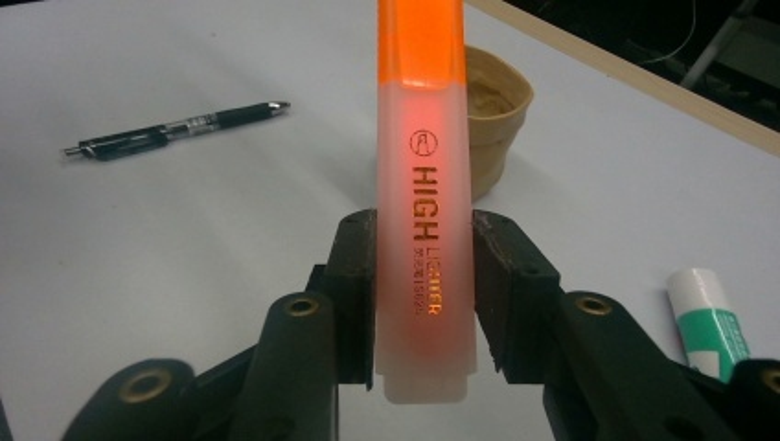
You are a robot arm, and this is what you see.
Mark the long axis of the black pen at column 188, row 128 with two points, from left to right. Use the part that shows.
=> column 66, row 158 and column 289, row 104
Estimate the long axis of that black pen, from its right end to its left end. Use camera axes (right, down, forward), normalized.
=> [-0.85, 0.34, -0.41]
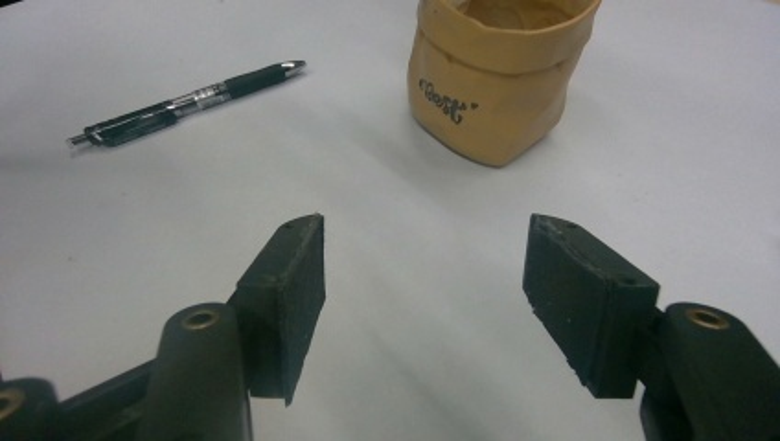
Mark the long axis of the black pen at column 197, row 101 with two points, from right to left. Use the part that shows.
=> column 304, row 62 and column 70, row 148
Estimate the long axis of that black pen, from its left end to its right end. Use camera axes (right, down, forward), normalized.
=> [0.85, -0.44, 0.28]
